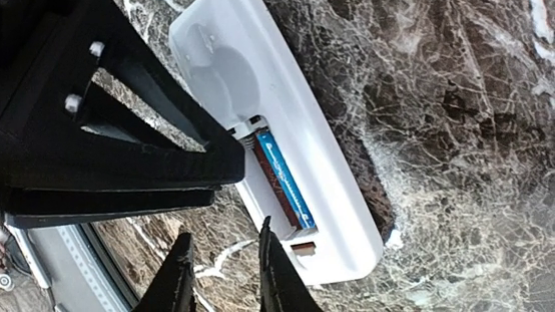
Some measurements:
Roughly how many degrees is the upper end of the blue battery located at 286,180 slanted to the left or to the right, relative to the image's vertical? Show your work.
Ends: upper 261,130; lower 311,229
Result: 27 degrees to the left.
